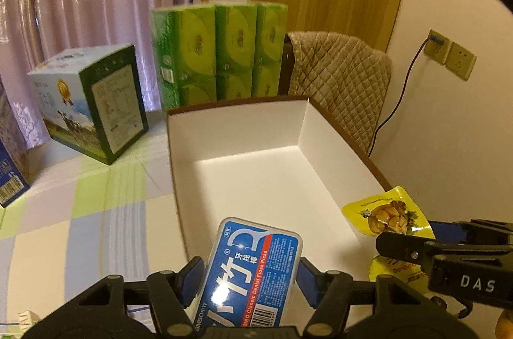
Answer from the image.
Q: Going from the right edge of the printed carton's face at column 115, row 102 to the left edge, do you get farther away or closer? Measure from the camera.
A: closer
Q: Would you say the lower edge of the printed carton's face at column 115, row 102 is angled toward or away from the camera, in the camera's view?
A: away from the camera
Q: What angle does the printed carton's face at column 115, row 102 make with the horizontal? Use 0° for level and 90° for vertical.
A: 89 deg
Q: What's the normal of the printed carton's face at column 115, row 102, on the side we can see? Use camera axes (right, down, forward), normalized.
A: x=0.91, y=0.35, z=-0.21
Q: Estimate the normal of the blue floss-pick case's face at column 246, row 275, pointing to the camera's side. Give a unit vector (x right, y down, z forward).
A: x=-0.01, y=-0.56, z=-0.83
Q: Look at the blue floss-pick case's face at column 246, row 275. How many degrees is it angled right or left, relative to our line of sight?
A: left by 3 deg
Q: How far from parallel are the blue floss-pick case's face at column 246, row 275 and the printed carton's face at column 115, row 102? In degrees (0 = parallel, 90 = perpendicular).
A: 88 deg
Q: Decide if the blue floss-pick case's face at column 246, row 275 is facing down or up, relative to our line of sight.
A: up
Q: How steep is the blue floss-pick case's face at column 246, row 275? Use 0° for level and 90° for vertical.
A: 12 deg
